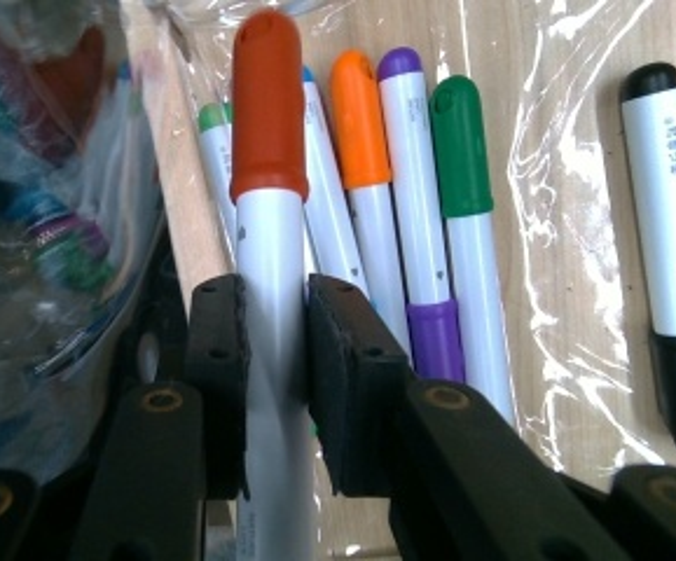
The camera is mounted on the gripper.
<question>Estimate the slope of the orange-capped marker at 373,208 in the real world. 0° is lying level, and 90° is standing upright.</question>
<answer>1 degree</answer>
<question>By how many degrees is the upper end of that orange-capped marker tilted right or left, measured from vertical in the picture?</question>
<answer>10 degrees left</answer>
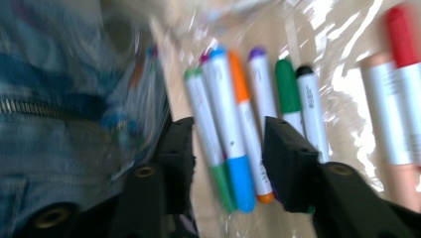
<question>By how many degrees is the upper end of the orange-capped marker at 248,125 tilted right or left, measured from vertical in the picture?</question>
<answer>12 degrees left</answer>
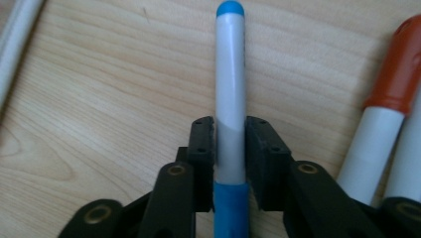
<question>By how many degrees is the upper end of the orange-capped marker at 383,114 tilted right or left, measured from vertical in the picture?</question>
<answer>20 degrees right</answer>
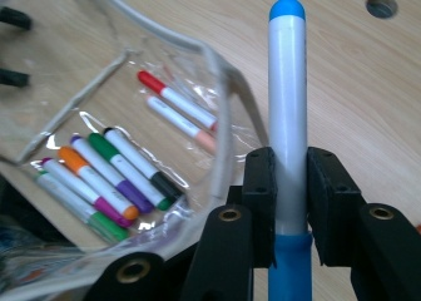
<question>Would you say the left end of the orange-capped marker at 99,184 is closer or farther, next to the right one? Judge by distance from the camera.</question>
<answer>Farther</answer>
